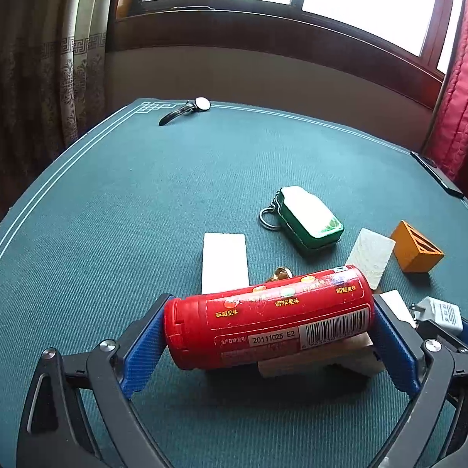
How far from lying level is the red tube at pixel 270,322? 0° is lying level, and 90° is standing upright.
15°.
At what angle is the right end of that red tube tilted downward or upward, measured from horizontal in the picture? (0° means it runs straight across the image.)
14° up.
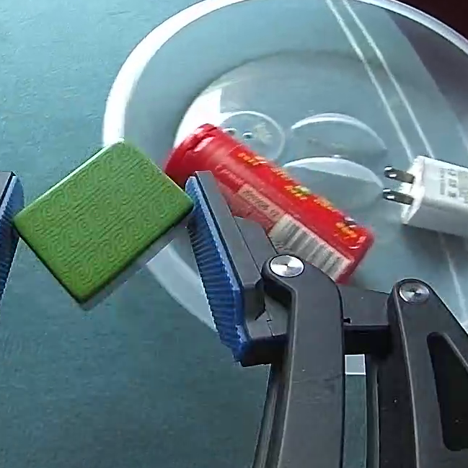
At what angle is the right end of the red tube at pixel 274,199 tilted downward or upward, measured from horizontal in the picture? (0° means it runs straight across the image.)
38° down.
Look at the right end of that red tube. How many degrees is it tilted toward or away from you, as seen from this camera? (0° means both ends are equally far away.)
13° toward.
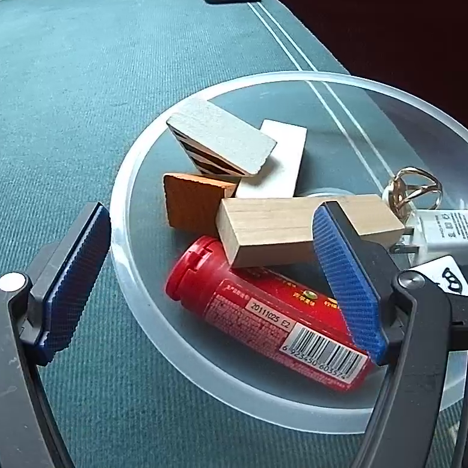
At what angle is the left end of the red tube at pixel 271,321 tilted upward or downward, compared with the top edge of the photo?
28° up.
